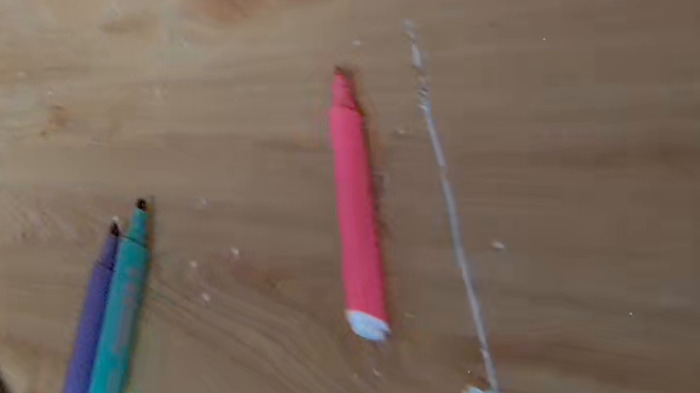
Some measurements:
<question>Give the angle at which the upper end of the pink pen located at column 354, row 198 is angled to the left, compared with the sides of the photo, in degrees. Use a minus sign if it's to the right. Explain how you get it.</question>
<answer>Ends: upper column 340, row 72; lower column 370, row 340
Result: 6</answer>
